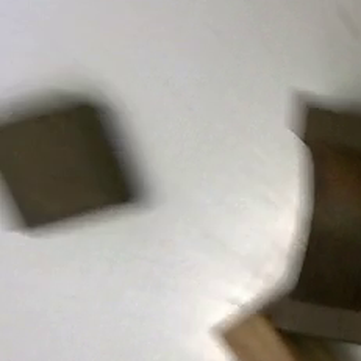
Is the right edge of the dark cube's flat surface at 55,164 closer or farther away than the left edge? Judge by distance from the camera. Closer.
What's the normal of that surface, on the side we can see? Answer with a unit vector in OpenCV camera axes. (-0.39, 0.05, -0.92)
